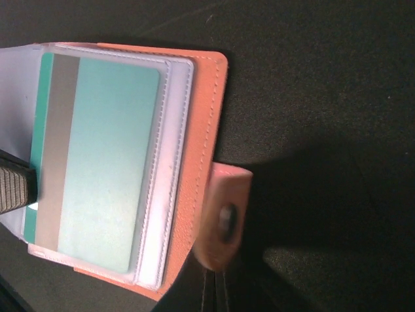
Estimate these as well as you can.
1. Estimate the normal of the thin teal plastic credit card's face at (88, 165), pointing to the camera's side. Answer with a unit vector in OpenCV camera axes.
(-0.23, 0.05, -0.97)
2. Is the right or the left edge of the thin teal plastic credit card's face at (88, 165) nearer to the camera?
right
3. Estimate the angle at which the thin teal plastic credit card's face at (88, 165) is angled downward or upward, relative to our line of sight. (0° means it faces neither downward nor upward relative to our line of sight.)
down by 6 degrees
